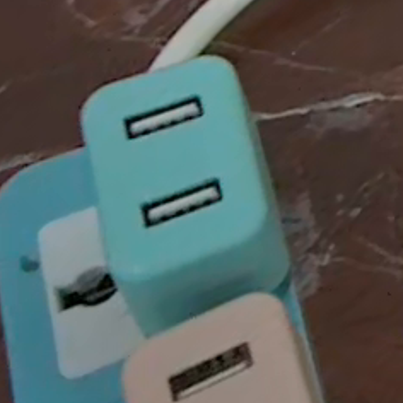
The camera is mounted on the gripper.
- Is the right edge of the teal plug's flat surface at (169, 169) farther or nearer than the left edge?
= nearer
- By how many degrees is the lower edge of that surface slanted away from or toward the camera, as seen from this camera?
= toward by 22 degrees
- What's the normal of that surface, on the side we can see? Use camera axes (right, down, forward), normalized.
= x=-0.19, y=-0.35, z=-0.92
